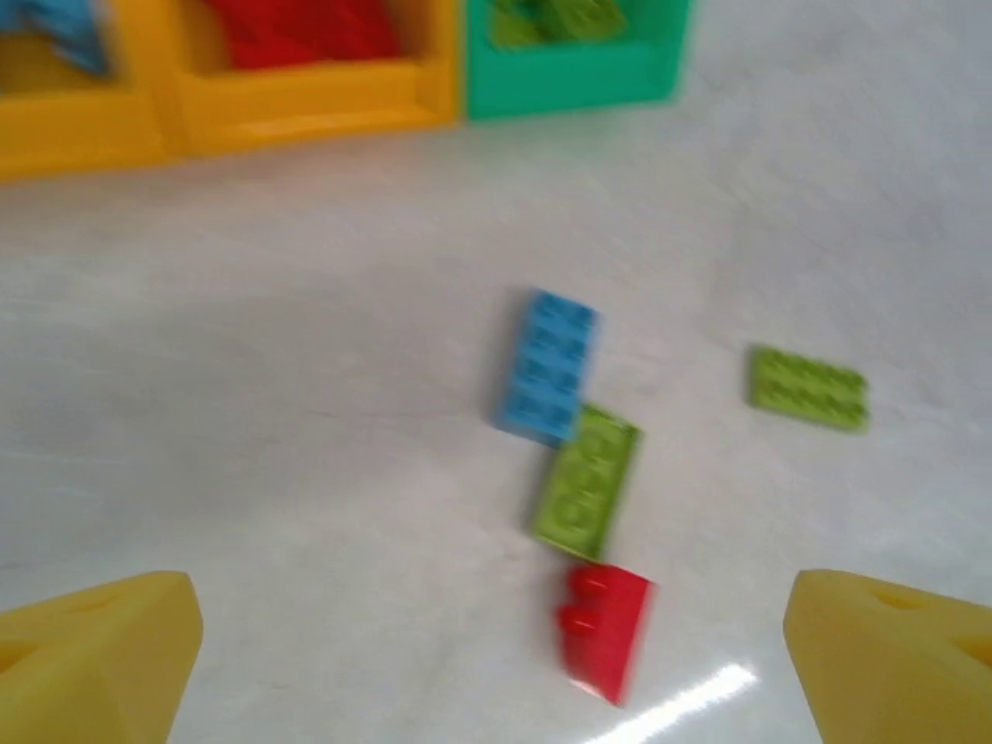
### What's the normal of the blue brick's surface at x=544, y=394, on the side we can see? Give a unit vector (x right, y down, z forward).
x=0.26, y=-0.30, z=-0.92

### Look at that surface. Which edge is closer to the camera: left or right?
left

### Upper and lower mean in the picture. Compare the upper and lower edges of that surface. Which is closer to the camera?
lower

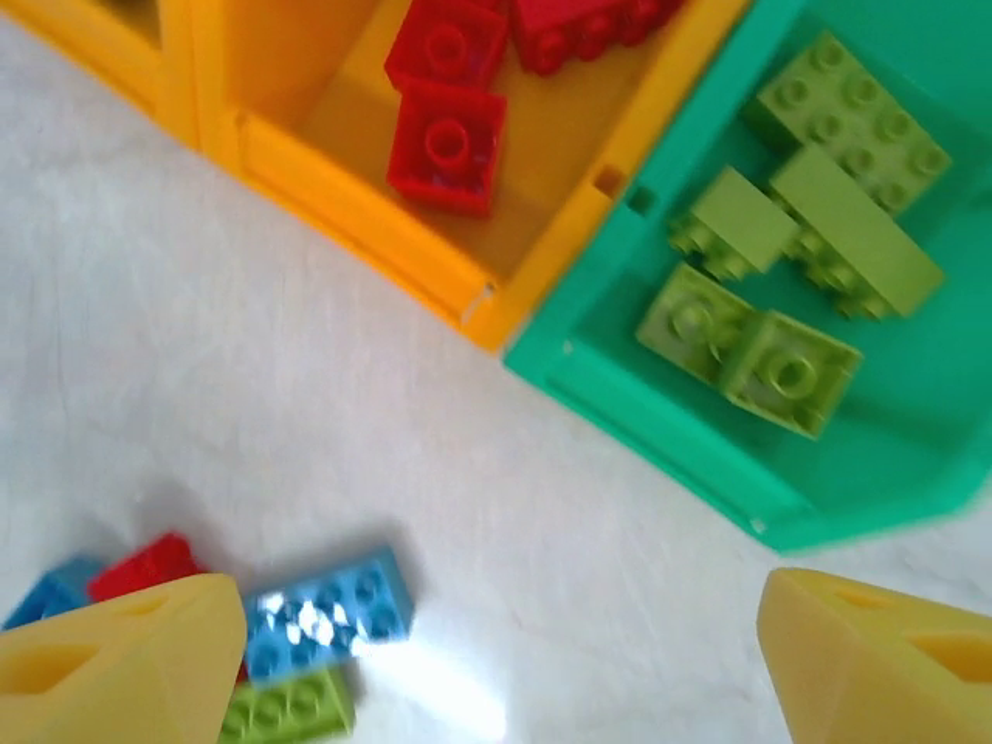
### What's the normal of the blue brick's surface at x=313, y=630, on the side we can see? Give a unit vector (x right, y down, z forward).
x=-0.02, y=0.05, z=-1.00

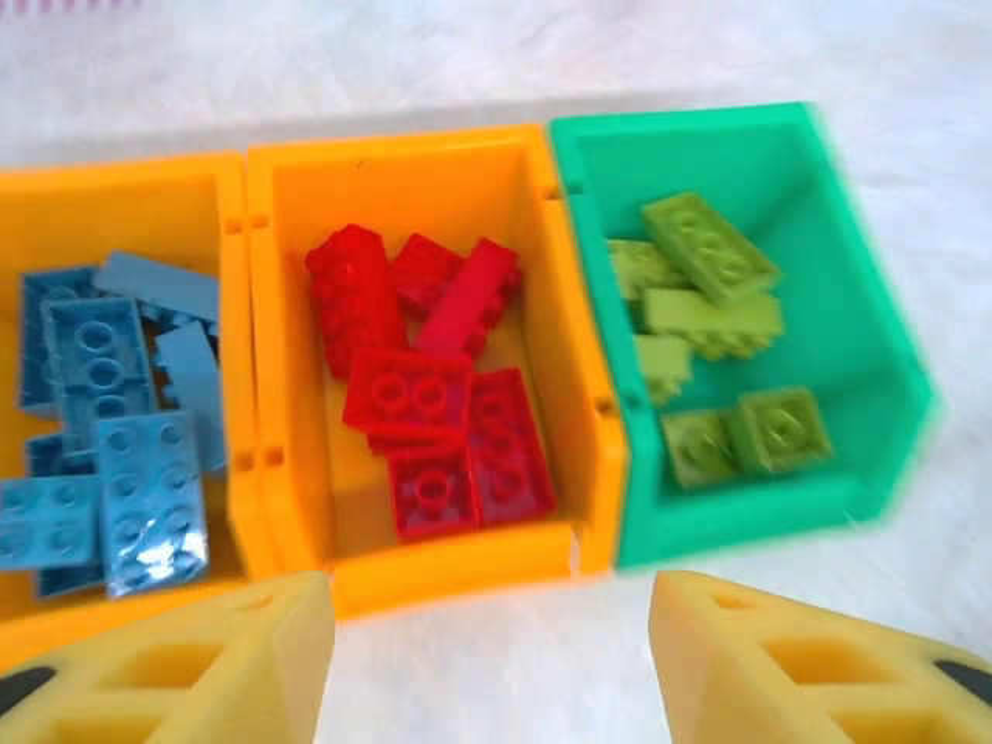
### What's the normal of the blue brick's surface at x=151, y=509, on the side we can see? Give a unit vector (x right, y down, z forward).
x=0.26, y=-0.08, z=-0.96

